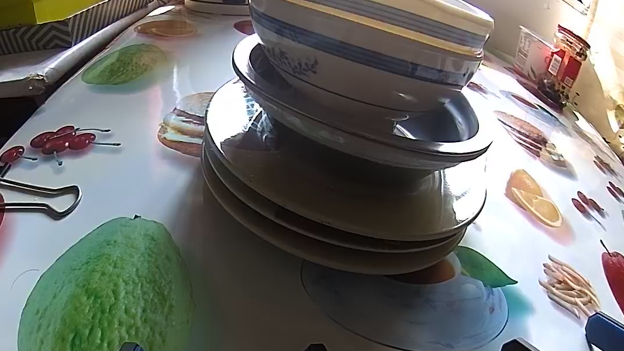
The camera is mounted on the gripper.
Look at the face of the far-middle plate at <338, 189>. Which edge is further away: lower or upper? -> upper
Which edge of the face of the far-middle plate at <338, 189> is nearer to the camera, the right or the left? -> left
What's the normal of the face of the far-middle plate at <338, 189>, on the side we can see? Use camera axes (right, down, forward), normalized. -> (0.21, -0.76, -0.62)
